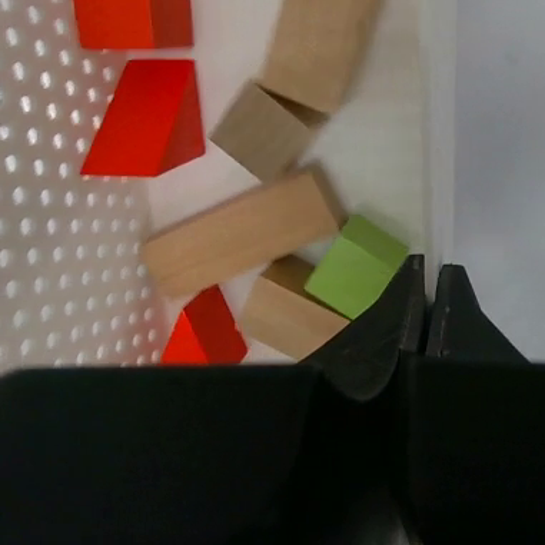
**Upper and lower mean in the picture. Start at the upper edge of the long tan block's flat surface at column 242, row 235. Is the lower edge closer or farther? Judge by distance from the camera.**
Farther.

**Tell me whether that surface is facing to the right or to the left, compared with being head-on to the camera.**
To the left.

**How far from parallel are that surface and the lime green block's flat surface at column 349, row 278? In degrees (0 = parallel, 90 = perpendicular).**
8 degrees.

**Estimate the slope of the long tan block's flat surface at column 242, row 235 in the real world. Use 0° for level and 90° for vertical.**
15 degrees.

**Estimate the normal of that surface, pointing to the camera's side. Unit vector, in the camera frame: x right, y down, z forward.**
x=-0.24, y=0.45, z=-0.86

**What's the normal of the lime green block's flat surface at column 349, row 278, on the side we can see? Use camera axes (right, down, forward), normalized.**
x=-0.37, y=0.44, z=-0.82

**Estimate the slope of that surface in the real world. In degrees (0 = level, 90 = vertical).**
23 degrees.

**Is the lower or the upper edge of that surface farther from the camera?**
The lower edge.

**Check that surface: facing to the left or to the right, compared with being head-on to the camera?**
To the left.

